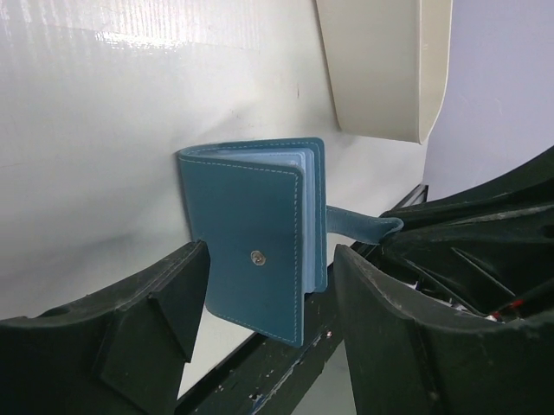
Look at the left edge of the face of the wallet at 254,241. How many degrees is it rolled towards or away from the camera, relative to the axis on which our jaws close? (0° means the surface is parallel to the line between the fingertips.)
26 degrees away from the camera

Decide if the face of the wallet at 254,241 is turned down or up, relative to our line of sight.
down

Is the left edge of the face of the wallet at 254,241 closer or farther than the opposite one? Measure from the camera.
farther

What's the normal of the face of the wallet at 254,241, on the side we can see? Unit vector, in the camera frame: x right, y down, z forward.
(-0.45, 0.29, -0.84)

